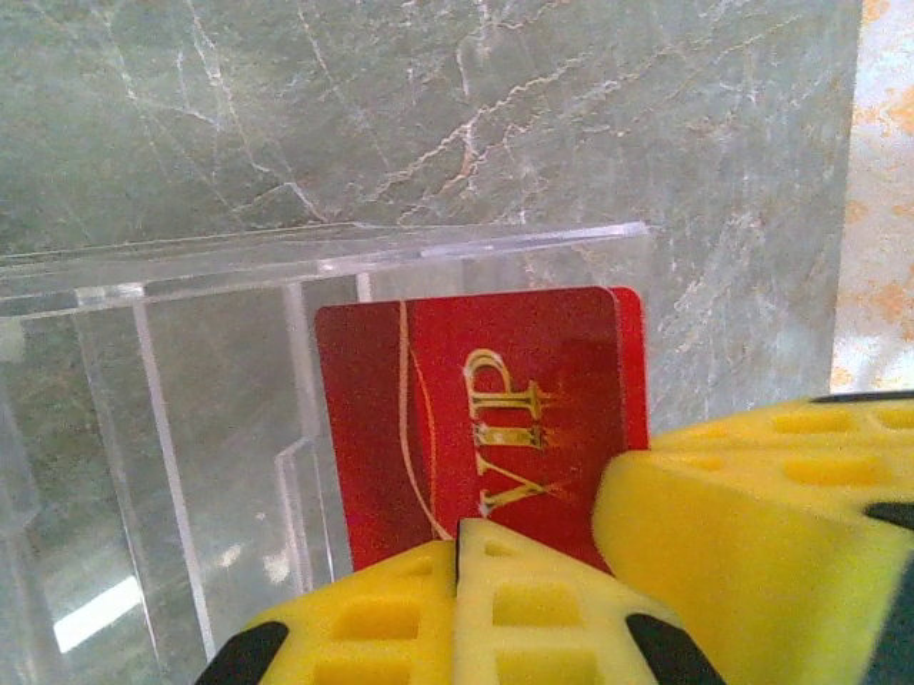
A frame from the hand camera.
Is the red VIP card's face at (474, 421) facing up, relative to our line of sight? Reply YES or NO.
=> NO
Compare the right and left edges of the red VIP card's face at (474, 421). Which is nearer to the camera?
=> Right
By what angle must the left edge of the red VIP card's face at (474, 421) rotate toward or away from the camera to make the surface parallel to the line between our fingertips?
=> Turn it toward the camera by 26°
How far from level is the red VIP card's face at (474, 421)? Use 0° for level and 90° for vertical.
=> 69°
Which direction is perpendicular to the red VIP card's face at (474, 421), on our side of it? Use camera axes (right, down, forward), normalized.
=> (-0.45, 0.14, -0.88)
